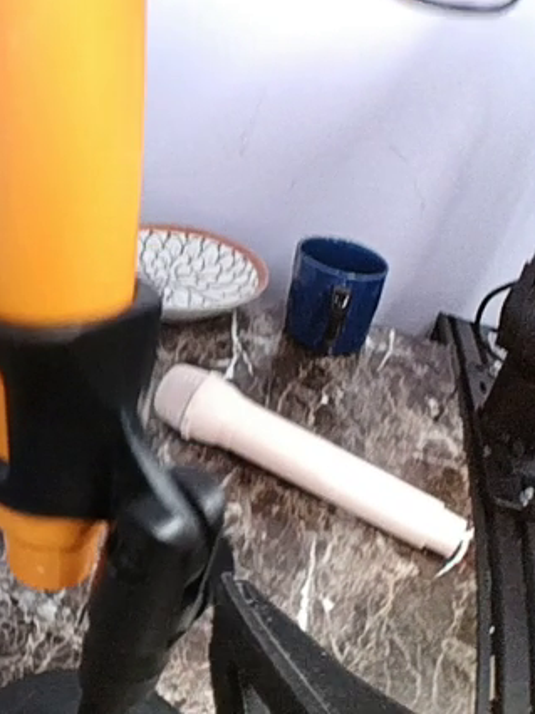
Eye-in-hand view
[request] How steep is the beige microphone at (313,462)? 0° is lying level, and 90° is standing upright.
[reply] 5 degrees
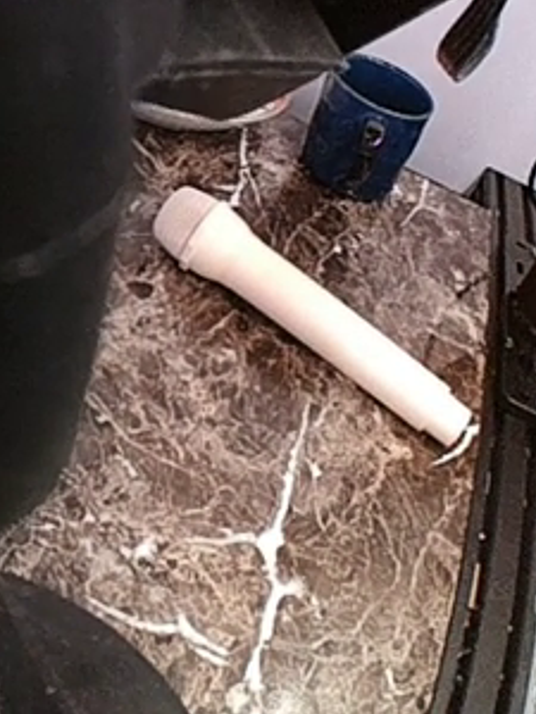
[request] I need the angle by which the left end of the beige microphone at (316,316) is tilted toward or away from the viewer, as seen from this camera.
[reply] 0 degrees
